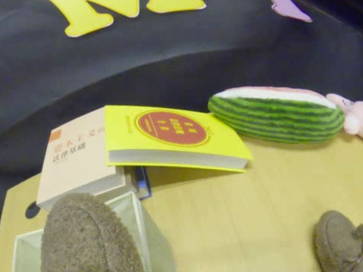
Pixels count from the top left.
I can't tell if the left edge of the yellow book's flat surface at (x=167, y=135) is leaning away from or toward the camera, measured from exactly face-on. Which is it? toward the camera
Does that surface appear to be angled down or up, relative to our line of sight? up
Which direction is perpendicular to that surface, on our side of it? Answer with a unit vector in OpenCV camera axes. x=0.28, y=-0.81, z=-0.52
